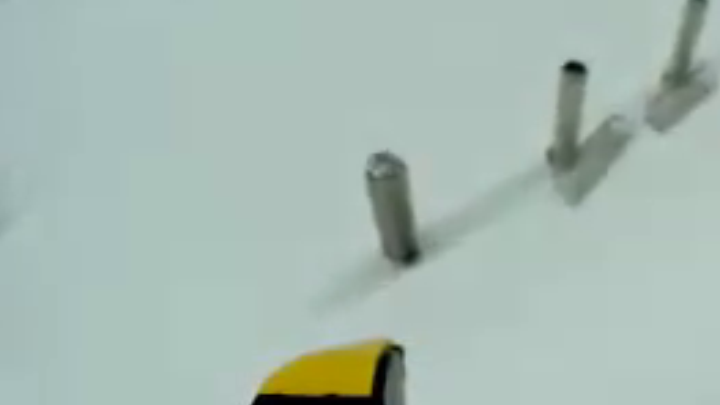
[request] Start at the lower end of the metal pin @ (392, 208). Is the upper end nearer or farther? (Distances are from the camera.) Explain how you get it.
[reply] Ends: upper (382, 151); lower (403, 264)
Axis, lower to upper (right, down, forward): [-0.14, -0.63, -0.76]
Result: nearer
